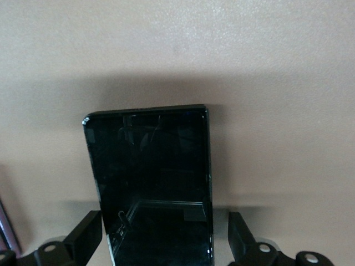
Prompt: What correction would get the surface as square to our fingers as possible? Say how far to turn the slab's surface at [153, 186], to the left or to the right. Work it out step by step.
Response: Normal (right, down, forward): (-0.08, 0.29, -0.95)
Fingers: (0.01, -0.08, 1.00)
Result: turn it right by 4°

